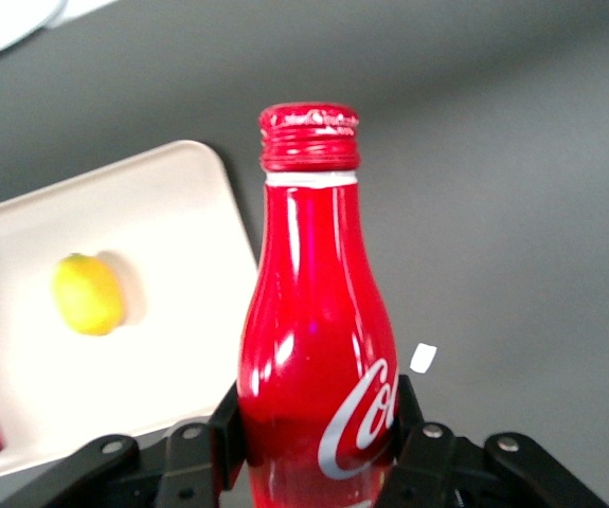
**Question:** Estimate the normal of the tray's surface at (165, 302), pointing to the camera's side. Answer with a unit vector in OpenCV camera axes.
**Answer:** x=-0.13, y=0.07, z=-0.99

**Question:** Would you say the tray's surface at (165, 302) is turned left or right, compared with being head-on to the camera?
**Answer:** Left

